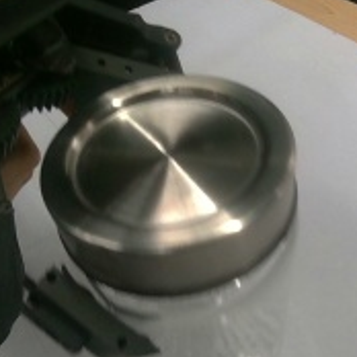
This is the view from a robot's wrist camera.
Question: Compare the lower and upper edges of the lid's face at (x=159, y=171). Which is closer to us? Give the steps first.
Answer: Normal (right, down, forward): x=-0.09, y=-0.66, z=-0.75
Result: the lower edge

